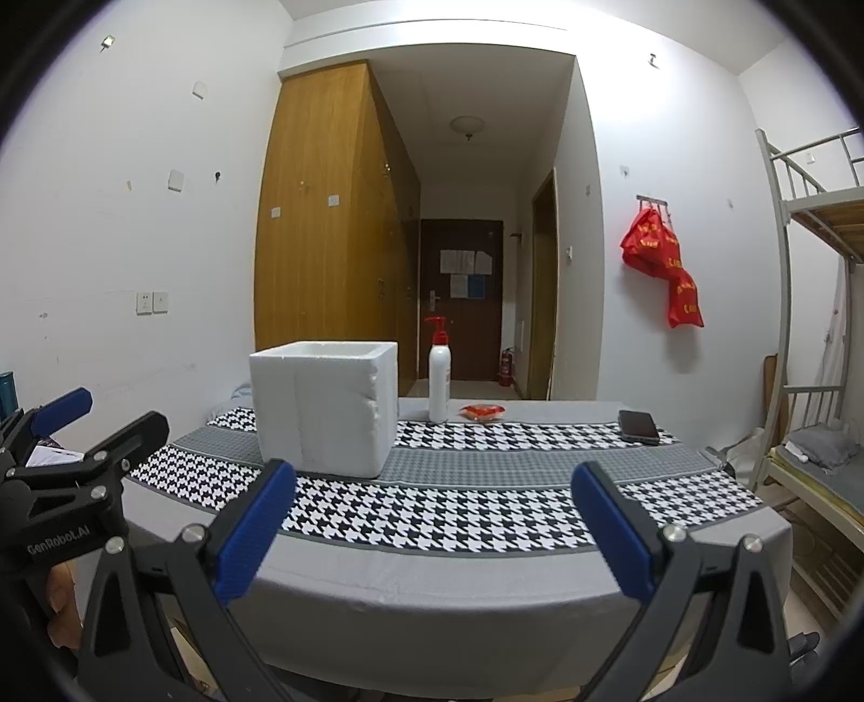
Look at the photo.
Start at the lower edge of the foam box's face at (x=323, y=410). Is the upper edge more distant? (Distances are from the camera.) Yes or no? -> no
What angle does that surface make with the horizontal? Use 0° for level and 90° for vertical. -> 89°
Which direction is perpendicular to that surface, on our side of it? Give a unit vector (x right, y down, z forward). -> [-0.04, 0.13, -0.99]
